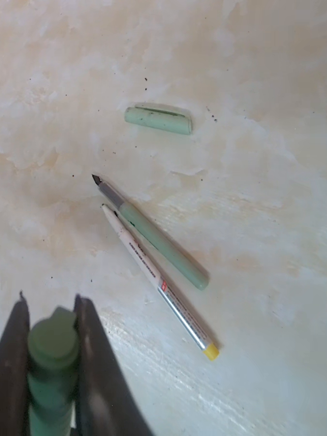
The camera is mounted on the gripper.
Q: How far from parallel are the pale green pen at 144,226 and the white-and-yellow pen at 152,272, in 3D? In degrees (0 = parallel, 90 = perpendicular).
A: 8 degrees
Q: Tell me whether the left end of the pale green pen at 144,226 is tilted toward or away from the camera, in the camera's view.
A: away from the camera
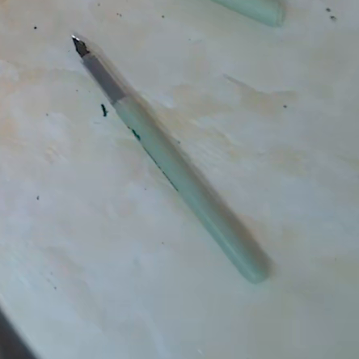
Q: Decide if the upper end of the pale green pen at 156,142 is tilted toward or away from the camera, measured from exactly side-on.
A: away from the camera
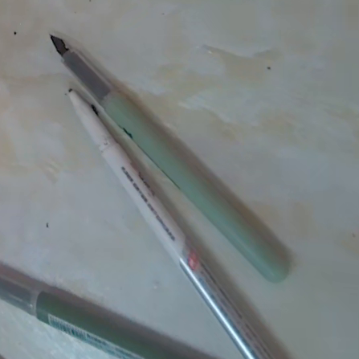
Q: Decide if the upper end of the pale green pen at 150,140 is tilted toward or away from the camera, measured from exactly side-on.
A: away from the camera
